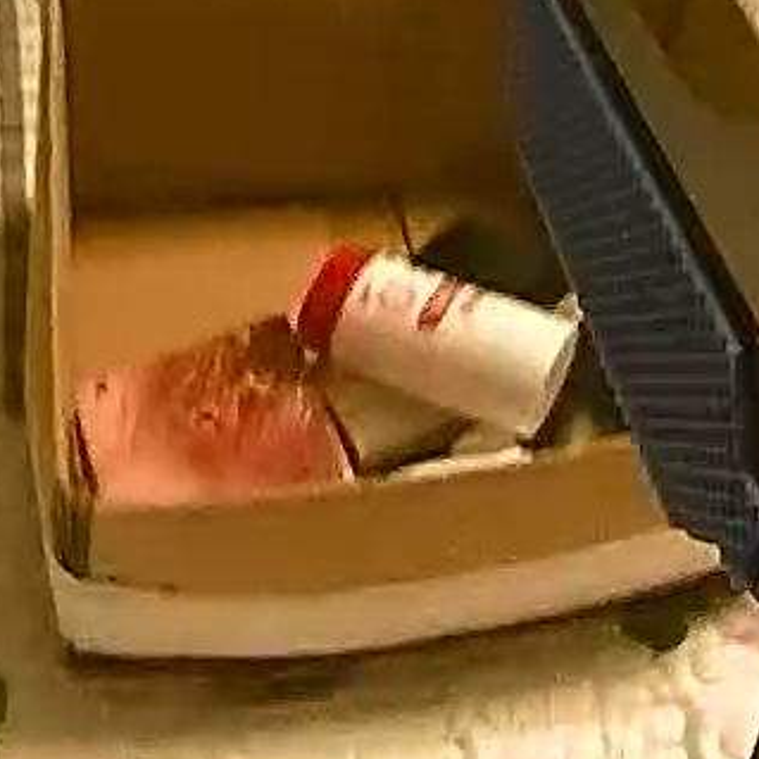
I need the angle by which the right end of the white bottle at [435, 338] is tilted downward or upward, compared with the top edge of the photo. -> 21 degrees down
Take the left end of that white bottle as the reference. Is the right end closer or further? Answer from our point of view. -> closer
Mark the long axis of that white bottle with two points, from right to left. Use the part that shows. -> [565, 385] and [307, 287]
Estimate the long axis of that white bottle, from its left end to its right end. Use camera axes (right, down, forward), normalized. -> x=0.90, y=0.40, z=-0.19
